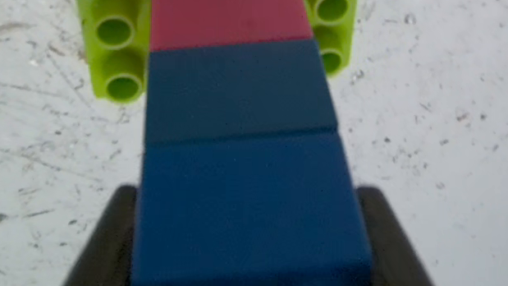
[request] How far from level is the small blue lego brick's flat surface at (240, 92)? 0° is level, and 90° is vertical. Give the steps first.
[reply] Normal (right, down, forward): x=0.00, y=-0.63, z=-0.78
Up: x=0.16, y=0.79, z=-0.60
Result: 88°
